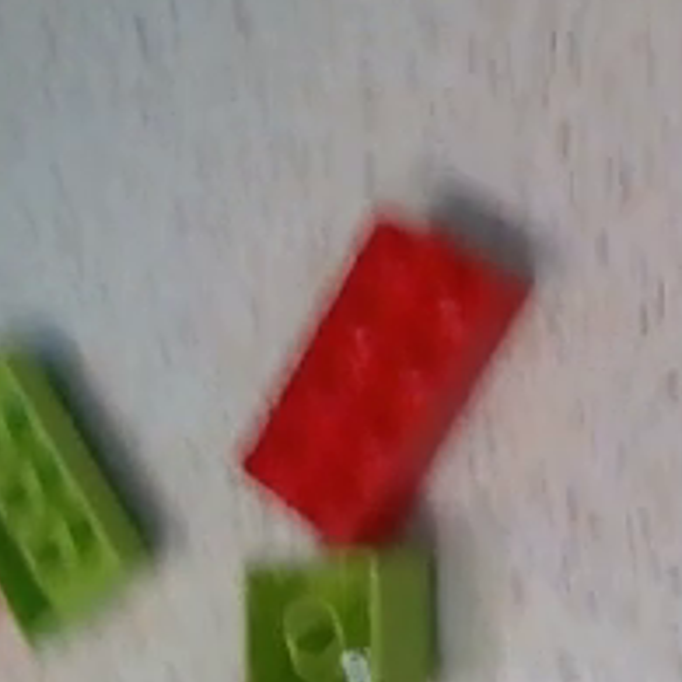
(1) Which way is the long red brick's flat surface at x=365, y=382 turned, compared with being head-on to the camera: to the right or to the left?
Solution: Left.
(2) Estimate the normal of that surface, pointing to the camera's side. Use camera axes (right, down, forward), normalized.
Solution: [-0.54, -0.08, -0.84]
